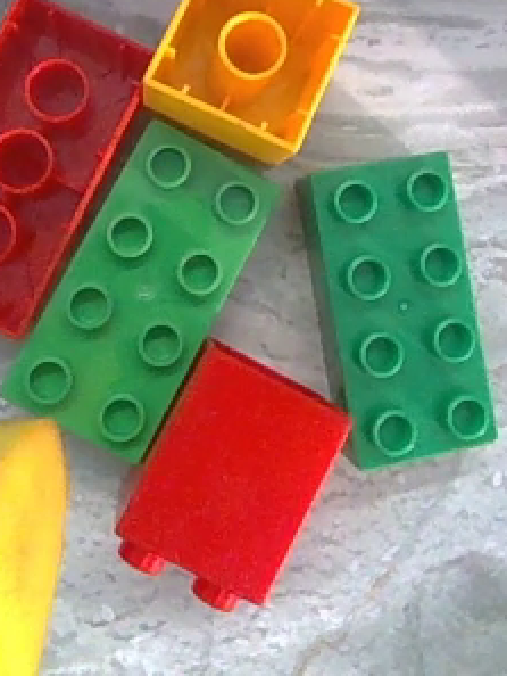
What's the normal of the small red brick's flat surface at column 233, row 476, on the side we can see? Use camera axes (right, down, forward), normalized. [0.10, 0.09, -0.99]
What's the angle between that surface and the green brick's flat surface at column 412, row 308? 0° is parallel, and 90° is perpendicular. 2°
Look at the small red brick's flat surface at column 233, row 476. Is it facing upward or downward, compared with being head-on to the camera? downward
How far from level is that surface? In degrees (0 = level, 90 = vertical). 1°
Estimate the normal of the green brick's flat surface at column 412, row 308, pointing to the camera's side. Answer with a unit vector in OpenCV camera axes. [0.06, 0.09, -0.99]
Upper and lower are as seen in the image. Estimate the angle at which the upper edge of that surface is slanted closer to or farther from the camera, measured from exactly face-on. closer to the camera by 3°
